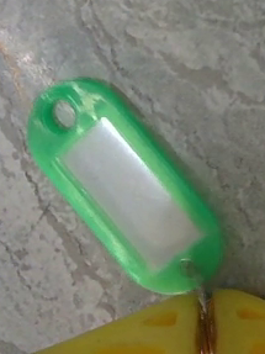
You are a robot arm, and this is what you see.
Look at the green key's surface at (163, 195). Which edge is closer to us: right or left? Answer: The right edge.
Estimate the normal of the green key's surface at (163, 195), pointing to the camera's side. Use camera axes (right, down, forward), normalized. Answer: x=-0.35, y=0.30, z=-0.89
